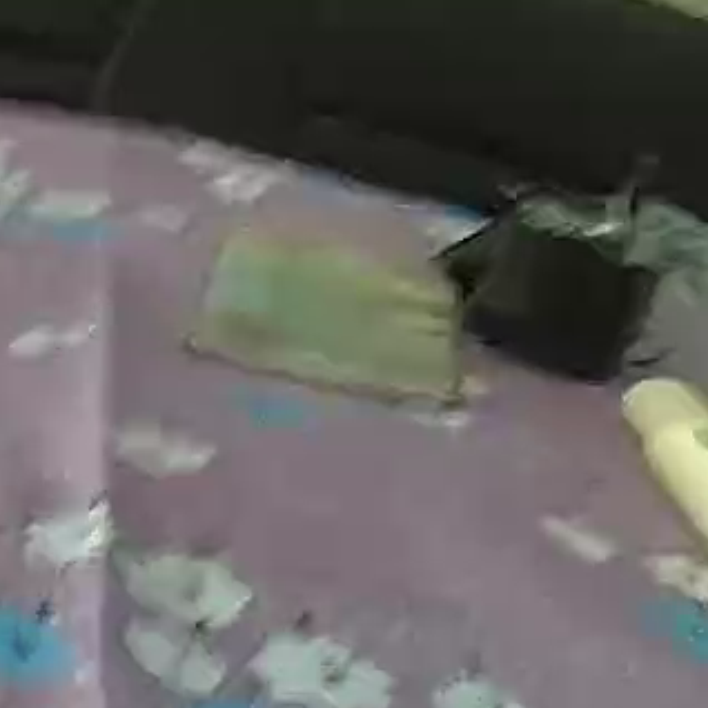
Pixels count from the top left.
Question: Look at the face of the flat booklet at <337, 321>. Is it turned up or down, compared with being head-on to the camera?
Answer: up

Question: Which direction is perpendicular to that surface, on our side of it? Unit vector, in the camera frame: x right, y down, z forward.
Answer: x=0.29, y=-0.87, z=-0.39

